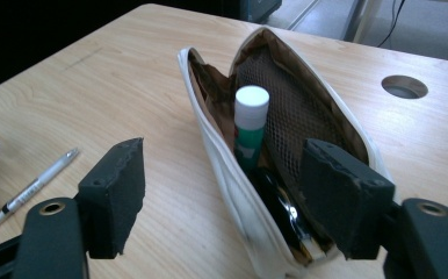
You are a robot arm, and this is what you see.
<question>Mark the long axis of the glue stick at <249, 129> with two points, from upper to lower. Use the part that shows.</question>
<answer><253, 86> and <245, 171></answer>
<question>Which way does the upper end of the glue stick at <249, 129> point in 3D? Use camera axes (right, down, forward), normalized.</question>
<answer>(0.01, -0.75, -0.66)</answer>
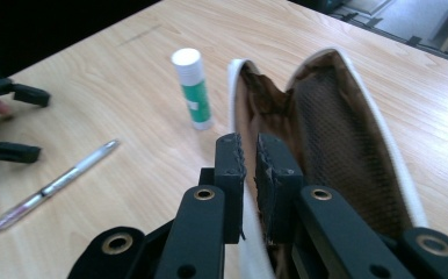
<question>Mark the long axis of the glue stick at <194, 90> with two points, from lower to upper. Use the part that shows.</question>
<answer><205, 129> and <183, 48></answer>
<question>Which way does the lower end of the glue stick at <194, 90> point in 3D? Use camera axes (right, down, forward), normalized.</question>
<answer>(0.11, 0.60, 0.79)</answer>
